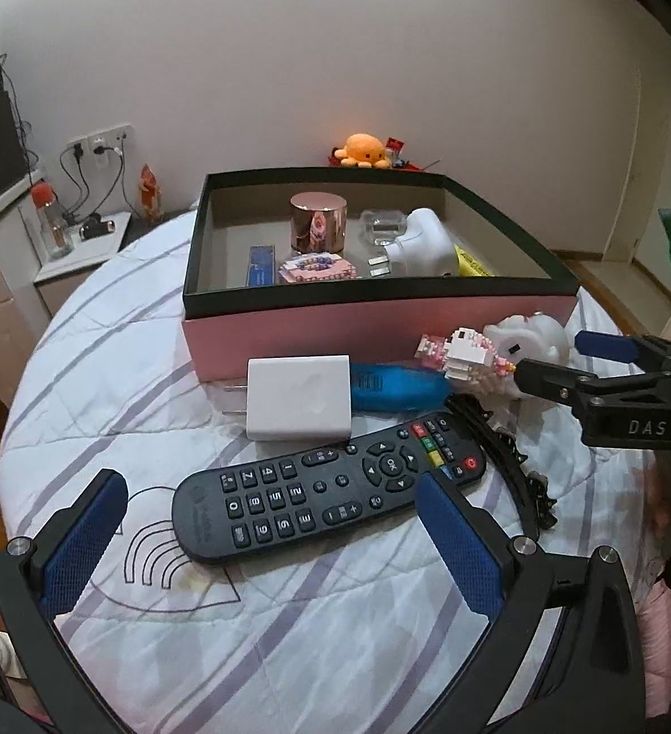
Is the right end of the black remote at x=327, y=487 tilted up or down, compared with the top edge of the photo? up
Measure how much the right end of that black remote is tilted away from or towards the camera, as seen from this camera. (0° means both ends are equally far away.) 20° away from the camera
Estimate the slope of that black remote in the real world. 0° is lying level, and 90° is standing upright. 3°
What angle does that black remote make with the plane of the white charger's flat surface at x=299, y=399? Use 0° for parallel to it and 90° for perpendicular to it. 21°
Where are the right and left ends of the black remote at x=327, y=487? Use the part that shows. x=474, y=427 and x=174, y=530
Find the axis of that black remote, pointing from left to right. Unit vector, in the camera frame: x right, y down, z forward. (0.89, -0.22, 0.39)
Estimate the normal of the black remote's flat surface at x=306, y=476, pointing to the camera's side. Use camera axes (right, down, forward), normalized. (0.12, -0.72, -0.68)
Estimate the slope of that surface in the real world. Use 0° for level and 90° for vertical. 4°
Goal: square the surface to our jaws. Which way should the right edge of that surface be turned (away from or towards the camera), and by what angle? turn it 2° away from the camera
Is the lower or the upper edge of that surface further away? the upper edge
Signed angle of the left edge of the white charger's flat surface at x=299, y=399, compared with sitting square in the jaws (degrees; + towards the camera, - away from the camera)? -12
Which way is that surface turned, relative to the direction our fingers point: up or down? up
